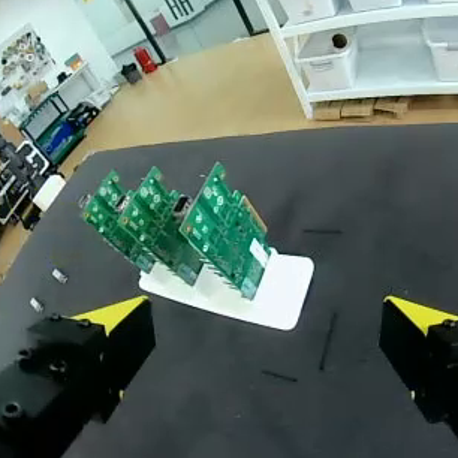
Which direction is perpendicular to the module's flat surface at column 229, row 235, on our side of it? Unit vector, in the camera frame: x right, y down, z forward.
x=0.81, y=0.07, z=-0.58

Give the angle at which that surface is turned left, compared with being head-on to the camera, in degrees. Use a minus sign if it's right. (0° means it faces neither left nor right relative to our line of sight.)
-54

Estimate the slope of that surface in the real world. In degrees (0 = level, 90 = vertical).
89 degrees

